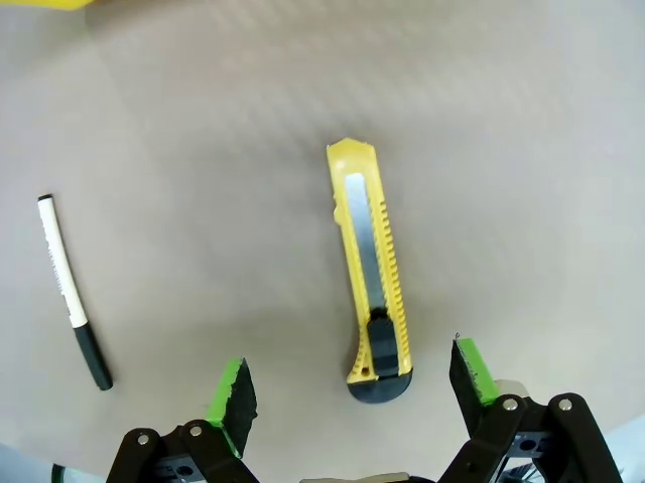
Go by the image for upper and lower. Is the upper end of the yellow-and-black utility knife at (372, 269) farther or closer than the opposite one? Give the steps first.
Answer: Ends: upper (346, 138); lower (393, 400)
Axis, lower to upper (right, down, forward): x=-0.21, y=-0.96, z=-0.19
Result: Closer.
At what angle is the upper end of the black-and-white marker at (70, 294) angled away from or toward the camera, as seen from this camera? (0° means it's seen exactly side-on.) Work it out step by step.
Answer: Ends: upper (44, 195); lower (107, 389)
Axis, lower to upper (right, down, forward): x=-0.18, y=-0.96, z=-0.21
Result: 10° toward.
